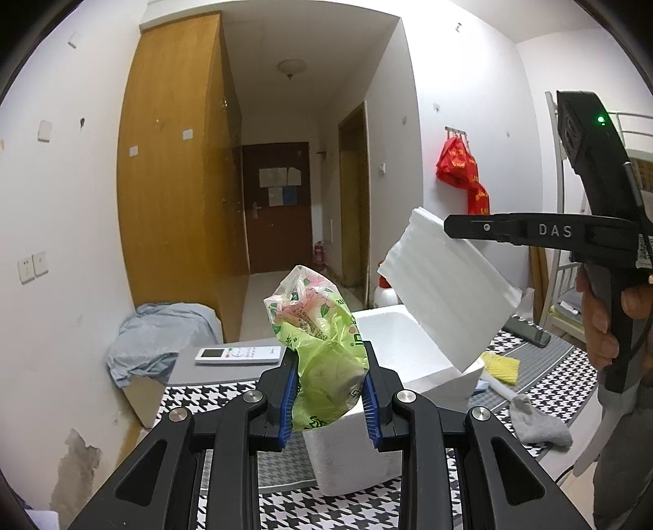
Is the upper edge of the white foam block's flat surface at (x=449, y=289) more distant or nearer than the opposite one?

Nearer.

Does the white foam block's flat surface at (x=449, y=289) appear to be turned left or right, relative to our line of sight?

Left.

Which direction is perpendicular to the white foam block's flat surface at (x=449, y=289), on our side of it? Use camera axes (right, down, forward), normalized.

[-0.77, 0.09, -0.63]

